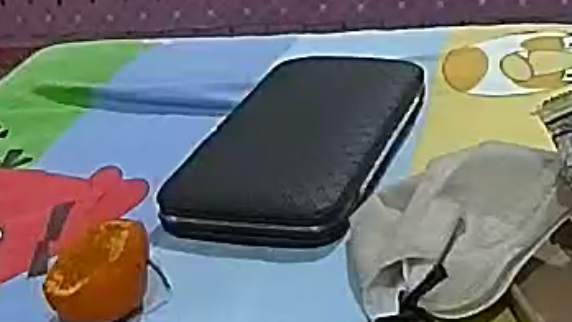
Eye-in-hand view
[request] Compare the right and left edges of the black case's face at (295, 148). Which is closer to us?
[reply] right
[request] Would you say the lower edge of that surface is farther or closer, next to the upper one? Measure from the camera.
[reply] closer
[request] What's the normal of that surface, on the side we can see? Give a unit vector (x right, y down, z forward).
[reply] x=-0.11, y=-0.88, z=-0.46
